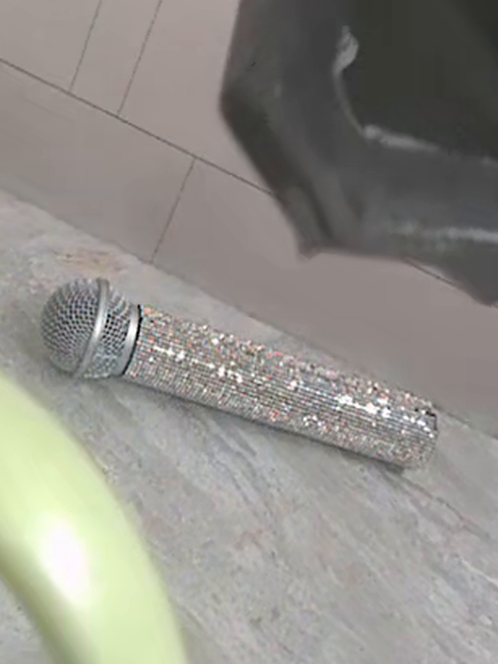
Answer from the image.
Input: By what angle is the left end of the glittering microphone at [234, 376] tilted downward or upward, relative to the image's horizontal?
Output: 17° upward
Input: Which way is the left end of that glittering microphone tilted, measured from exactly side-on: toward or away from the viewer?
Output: Toward the viewer
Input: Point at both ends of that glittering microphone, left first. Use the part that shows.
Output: [42, 316] and [434, 439]
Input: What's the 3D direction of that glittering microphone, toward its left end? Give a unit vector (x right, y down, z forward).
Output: (-0.90, -0.27, -0.35)
